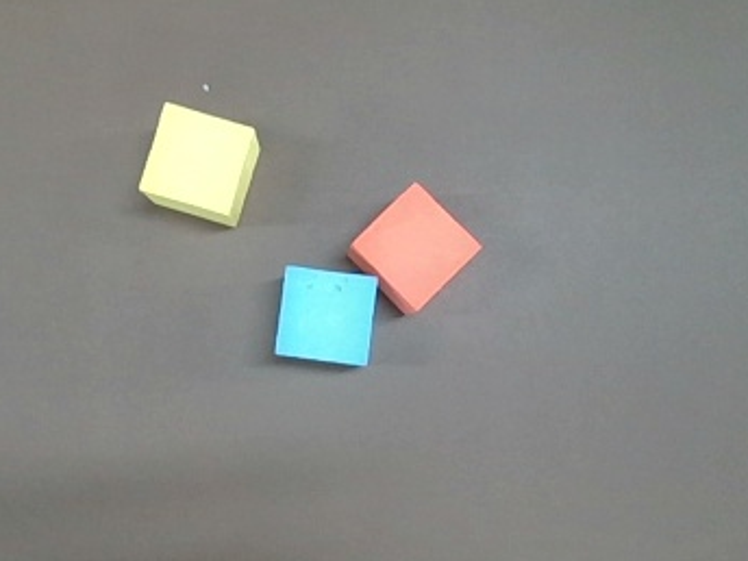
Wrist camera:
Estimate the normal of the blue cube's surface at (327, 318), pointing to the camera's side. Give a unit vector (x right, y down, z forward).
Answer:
(0.06, -0.09, -0.99)
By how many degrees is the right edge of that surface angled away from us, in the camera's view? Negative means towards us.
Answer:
0
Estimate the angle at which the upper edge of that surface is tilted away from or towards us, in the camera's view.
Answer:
2° away from us
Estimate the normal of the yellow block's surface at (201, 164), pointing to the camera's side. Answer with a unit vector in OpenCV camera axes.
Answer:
(0.07, -0.08, -0.99)
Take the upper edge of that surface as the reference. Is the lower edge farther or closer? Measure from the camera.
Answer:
closer
